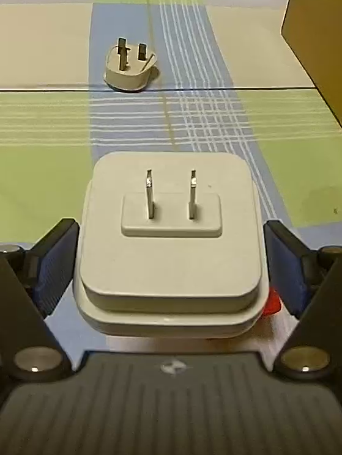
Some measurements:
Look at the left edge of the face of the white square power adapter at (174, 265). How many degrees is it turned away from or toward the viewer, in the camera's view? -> Toward the viewer by 1 degree.
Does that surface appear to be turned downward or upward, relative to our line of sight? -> Upward.
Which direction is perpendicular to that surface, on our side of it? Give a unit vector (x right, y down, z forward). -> [0.01, -0.54, -0.84]
